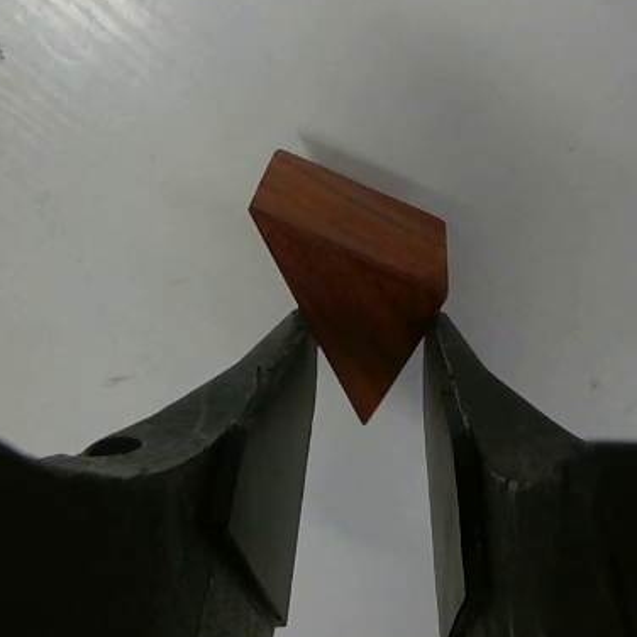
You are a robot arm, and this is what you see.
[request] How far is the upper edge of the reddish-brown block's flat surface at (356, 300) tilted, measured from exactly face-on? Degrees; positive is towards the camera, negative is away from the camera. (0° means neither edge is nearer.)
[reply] 41
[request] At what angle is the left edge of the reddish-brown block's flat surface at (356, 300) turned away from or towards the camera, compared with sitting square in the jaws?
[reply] 6 degrees away
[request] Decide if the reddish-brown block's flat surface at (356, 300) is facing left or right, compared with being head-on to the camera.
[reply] left
